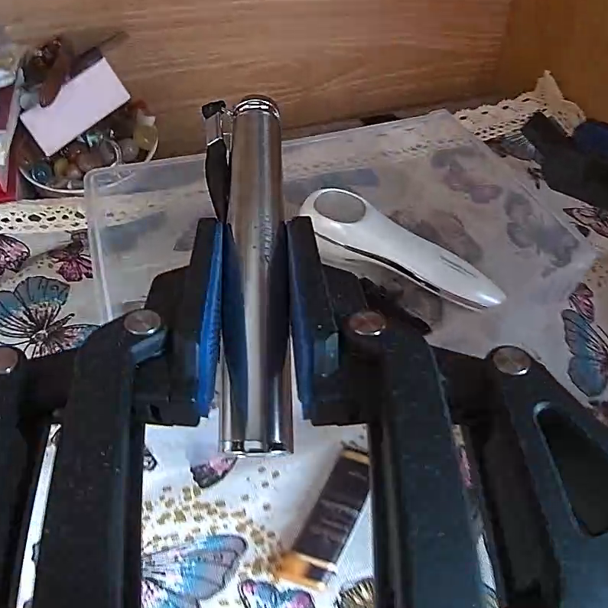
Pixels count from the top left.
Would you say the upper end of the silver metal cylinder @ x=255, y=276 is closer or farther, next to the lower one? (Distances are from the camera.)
Farther.
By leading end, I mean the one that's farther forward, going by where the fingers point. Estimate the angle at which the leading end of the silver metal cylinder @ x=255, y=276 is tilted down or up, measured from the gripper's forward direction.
32 degrees up.
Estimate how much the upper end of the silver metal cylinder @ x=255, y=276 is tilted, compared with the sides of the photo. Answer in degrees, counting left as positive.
-1
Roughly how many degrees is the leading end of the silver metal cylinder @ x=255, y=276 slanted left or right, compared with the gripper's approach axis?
1 degree right.
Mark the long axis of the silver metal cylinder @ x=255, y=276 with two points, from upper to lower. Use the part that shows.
x=257, y=96 and x=253, y=454
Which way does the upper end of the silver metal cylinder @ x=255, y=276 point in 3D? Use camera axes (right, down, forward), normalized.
(-0.04, -0.94, 0.33)
